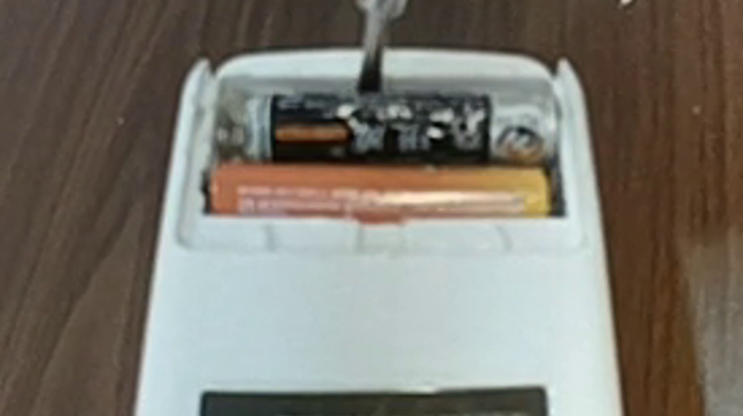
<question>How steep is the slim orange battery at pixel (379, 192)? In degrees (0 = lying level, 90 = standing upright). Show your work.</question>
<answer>Ends: left (209, 186); right (550, 195)
Axis, right to left (right, down, forward): [-1.00, -0.03, 0.01]
Up: [-0.44, -0.43, -0.79]
Result: 26 degrees.</answer>
